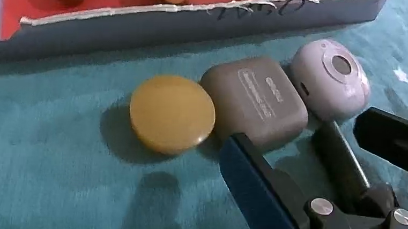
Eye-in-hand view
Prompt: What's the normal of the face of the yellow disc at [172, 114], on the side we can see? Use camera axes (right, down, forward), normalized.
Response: [0.29, -0.47, -0.83]

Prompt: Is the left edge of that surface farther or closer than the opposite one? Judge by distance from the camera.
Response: Closer.

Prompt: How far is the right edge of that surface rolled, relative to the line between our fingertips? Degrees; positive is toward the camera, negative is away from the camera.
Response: 0

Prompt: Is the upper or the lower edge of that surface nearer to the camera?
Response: Lower.

